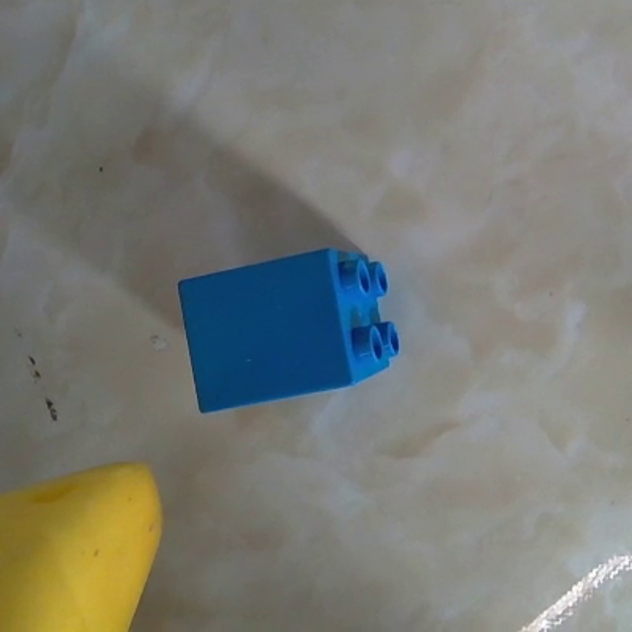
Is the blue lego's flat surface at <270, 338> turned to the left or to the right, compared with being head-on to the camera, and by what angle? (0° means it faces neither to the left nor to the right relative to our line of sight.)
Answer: 25° to the left.
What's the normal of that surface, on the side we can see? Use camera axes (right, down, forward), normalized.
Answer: (-0.36, 0.04, -0.93)
